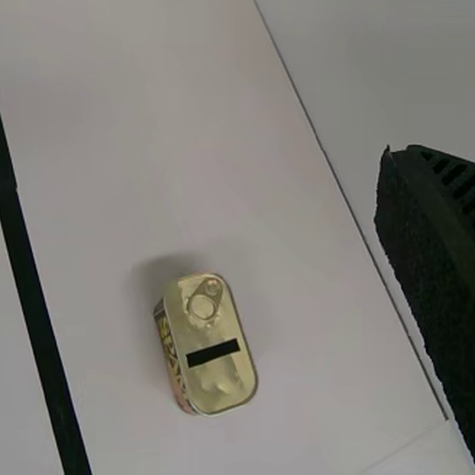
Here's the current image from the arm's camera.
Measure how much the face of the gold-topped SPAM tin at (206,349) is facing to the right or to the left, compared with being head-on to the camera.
15° right

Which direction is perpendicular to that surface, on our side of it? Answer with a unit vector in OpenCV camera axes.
[0.31, -0.31, -0.90]

